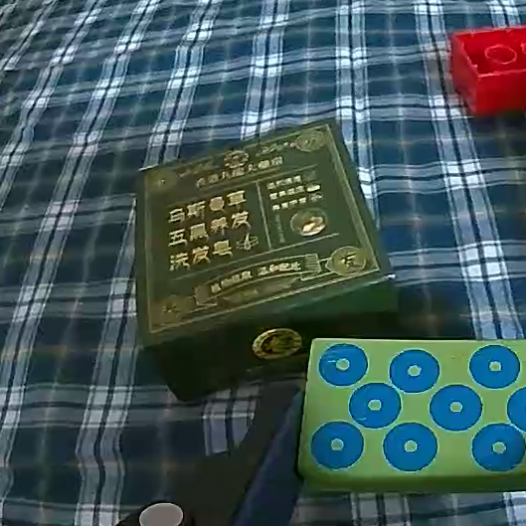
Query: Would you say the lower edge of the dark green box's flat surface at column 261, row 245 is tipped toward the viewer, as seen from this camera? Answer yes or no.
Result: yes
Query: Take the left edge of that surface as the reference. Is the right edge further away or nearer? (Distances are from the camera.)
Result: nearer
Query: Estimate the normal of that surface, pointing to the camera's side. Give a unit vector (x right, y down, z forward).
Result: [-0.23, -0.61, -0.76]
